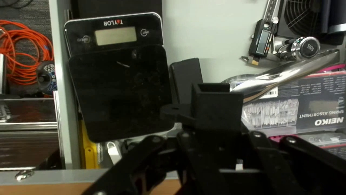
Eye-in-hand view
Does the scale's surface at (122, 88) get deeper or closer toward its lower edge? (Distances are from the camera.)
deeper
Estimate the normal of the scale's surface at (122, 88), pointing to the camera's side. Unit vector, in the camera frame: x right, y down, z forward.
(0.07, 0.24, -0.97)
